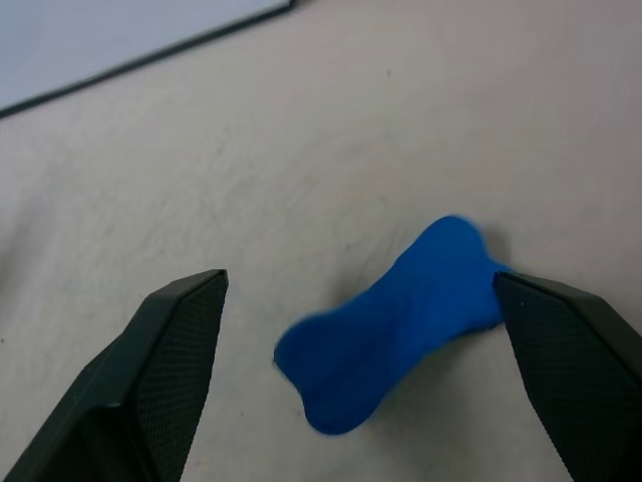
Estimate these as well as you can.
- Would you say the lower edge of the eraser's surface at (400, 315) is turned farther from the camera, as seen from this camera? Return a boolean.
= false
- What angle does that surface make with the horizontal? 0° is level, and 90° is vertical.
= 10 degrees
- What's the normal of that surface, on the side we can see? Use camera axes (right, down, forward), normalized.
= [-0.28, -0.56, -0.78]
